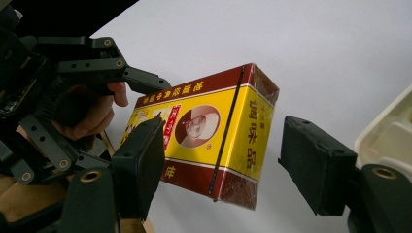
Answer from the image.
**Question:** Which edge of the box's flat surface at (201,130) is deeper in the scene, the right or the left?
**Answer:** Left

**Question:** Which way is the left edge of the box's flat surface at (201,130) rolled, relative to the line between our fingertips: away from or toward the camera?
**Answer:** Away

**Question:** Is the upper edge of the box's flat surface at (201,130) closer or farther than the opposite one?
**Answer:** Farther

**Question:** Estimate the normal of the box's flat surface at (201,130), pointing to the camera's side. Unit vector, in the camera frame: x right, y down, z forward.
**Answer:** [-0.64, -0.38, -0.66]

